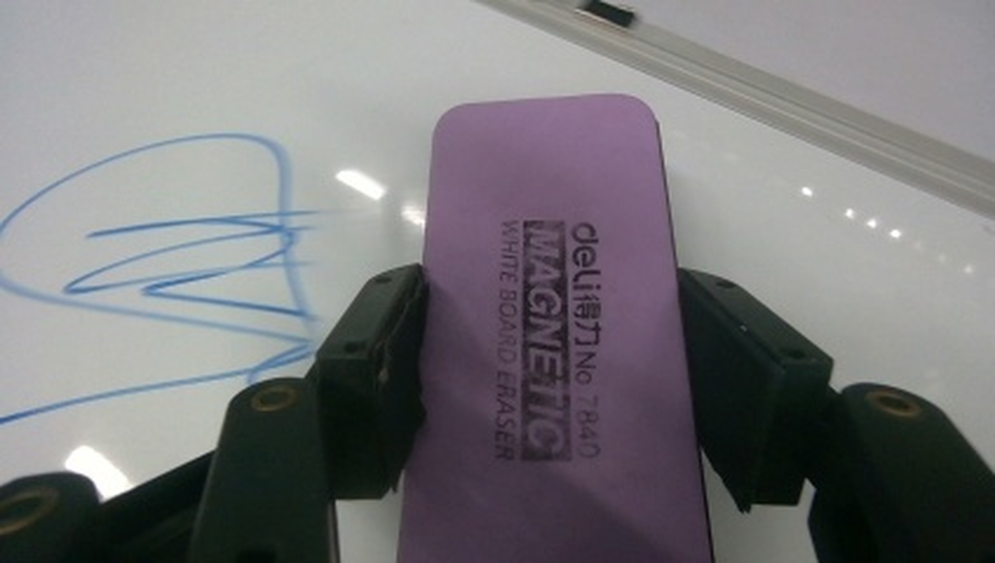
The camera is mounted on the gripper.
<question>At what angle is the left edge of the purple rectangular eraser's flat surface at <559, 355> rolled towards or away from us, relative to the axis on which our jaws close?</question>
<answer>7 degrees away from us</answer>
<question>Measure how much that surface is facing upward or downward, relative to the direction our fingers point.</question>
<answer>37 degrees upward</answer>
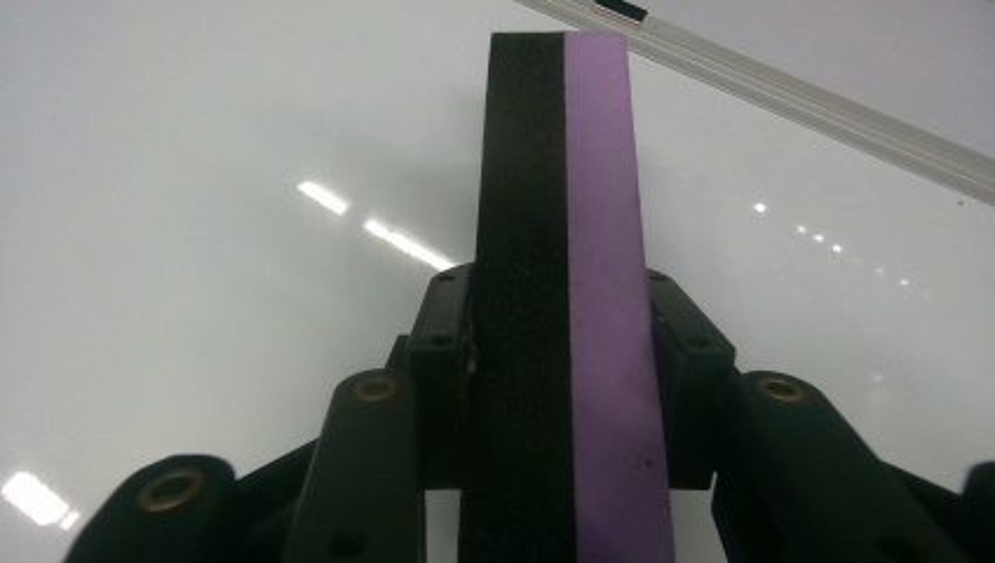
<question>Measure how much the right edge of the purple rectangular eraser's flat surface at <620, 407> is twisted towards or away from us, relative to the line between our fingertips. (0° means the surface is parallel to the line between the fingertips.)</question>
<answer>1 degree away from us</answer>
